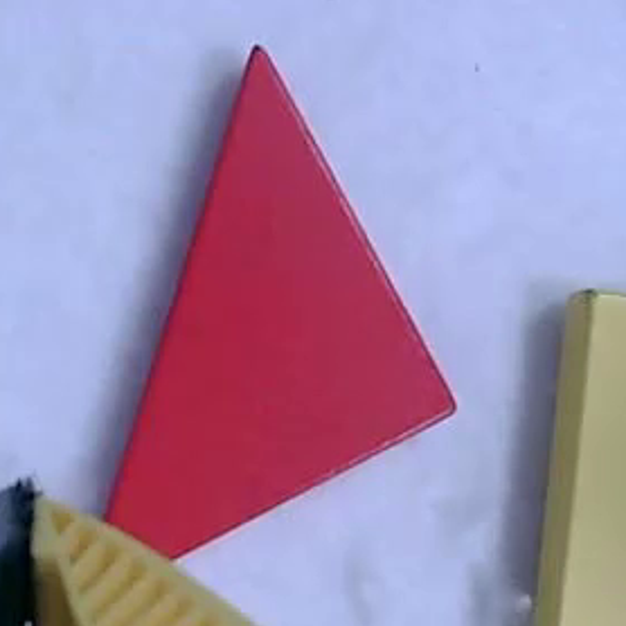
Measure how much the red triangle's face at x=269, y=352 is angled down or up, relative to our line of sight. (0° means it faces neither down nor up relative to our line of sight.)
3 degrees up.
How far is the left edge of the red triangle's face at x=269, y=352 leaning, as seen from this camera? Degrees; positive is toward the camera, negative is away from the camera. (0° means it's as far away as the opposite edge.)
11
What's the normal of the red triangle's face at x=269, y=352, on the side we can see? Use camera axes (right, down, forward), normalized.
[0.23, -0.09, -0.97]
